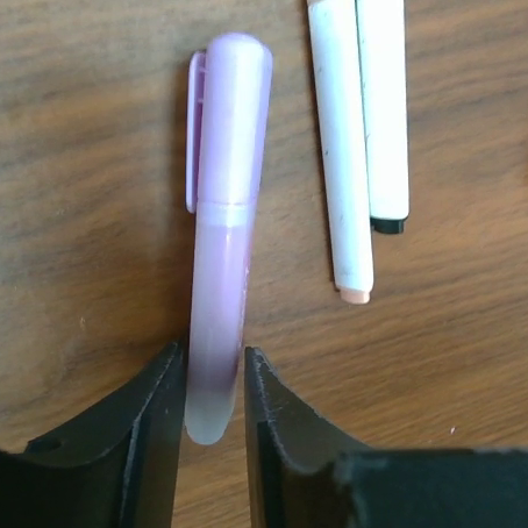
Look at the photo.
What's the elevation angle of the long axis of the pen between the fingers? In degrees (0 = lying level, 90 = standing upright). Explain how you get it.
Ends: upper column 234, row 33; lower column 209, row 444
Axis, lower to upper (right, down, forward): x=0.09, y=-0.95, z=-0.29
Up: x=0.35, y=0.33, z=-0.88
Result: 2°
